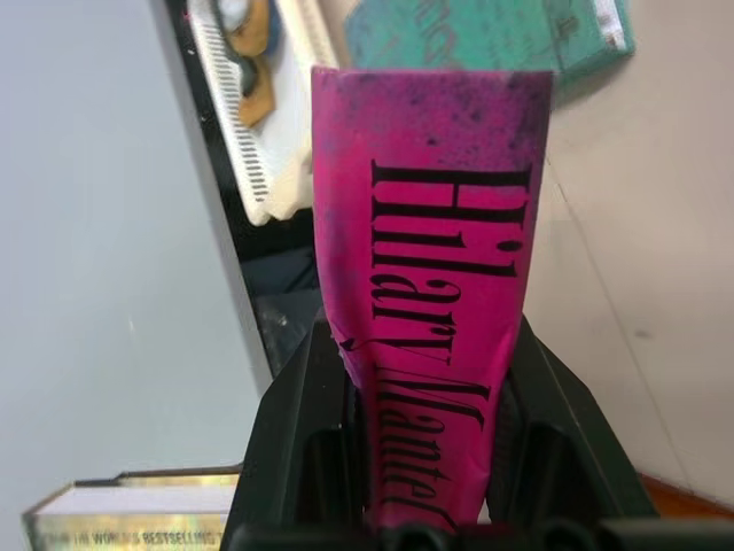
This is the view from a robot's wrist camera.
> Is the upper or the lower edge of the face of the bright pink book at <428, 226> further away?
Lower.
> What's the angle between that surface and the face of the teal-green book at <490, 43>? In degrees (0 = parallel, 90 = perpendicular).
51°.
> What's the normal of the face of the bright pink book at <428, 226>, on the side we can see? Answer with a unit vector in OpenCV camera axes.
(-0.12, 0.32, -0.94)
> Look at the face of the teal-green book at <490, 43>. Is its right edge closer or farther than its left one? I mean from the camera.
Closer.
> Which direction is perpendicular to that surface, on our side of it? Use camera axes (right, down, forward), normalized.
(-0.85, 0.22, -0.48)
